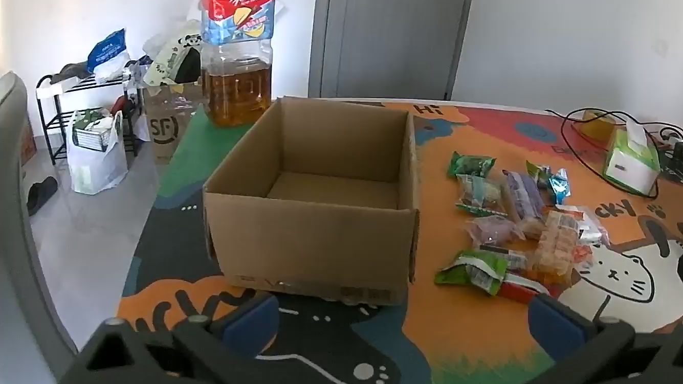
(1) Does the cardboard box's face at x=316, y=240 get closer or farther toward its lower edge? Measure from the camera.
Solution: farther
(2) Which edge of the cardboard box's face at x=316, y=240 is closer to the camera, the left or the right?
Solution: right
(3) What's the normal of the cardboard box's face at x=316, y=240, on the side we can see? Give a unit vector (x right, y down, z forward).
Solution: x=-0.13, y=0.52, z=-0.84
